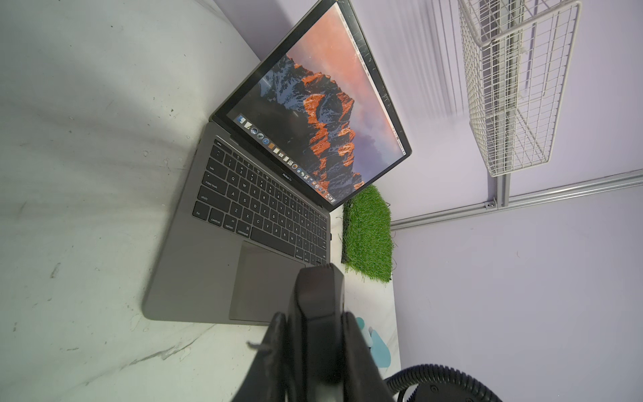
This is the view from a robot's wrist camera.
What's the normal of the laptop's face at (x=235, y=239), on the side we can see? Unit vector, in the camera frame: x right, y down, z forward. (0.84, -0.22, -0.49)
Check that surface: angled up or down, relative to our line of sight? Up
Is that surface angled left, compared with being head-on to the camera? No
